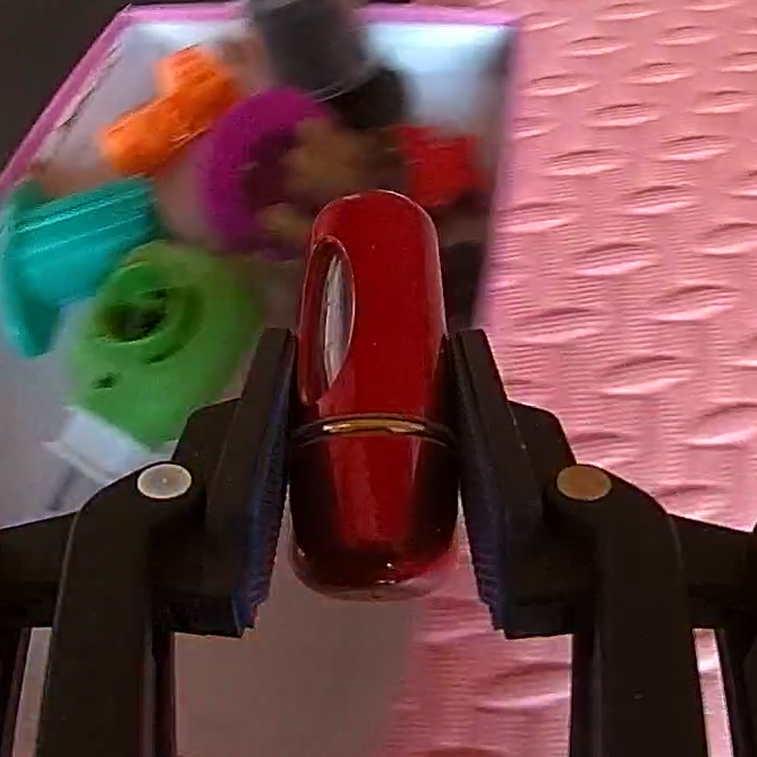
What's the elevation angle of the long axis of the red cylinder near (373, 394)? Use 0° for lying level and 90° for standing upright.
6°
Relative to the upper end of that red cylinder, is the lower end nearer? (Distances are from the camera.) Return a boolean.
true
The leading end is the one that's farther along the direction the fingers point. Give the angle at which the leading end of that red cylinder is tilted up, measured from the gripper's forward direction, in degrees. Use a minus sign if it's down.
40
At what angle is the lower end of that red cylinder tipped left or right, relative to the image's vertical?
1° left
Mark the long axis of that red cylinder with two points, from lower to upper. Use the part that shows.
(371, 595) and (375, 192)
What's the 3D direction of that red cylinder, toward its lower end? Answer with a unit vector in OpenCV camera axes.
x=0.00, y=0.95, z=-0.30
